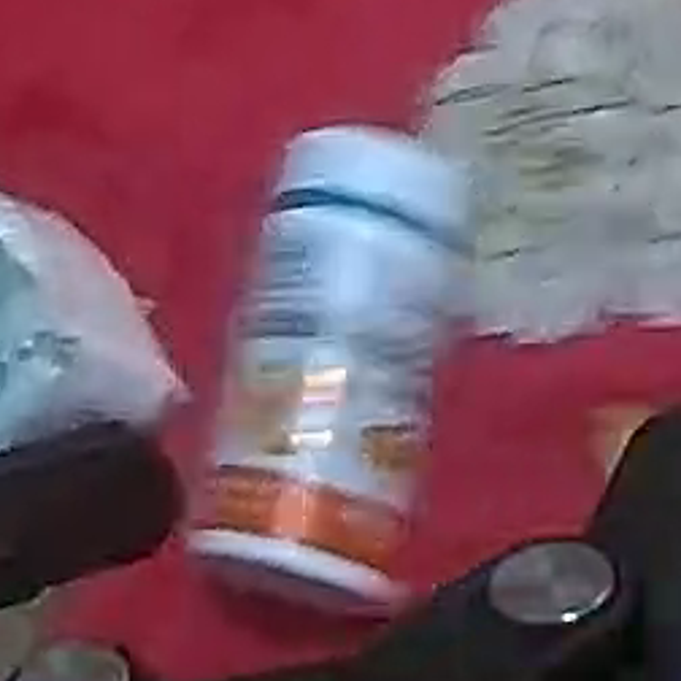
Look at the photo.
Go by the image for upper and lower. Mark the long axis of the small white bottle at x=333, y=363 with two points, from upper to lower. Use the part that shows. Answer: x=381, y=128 and x=297, y=599
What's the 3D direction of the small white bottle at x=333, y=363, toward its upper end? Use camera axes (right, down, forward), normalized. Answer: x=0.21, y=-0.92, z=0.32
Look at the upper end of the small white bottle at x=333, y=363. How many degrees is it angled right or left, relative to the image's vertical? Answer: 10° right
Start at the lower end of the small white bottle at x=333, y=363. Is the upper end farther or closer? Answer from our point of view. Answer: Farther
